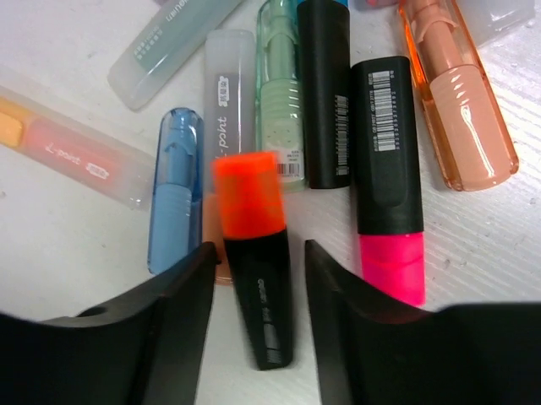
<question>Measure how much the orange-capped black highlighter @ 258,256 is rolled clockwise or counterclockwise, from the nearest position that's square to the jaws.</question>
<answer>Counterclockwise by 9 degrees</answer>
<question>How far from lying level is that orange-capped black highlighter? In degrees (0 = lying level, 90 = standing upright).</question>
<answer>6 degrees</answer>
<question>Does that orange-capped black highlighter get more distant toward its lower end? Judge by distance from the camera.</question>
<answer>Yes</answer>
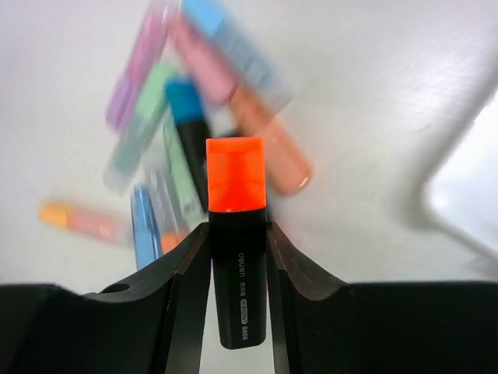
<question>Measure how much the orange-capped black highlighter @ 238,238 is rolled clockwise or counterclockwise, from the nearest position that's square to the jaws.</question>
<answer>Counterclockwise by 1 degree</answer>
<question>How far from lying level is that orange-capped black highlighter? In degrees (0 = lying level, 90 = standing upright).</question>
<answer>8 degrees</answer>
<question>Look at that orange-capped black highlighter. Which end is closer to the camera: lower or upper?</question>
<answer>Upper</answer>
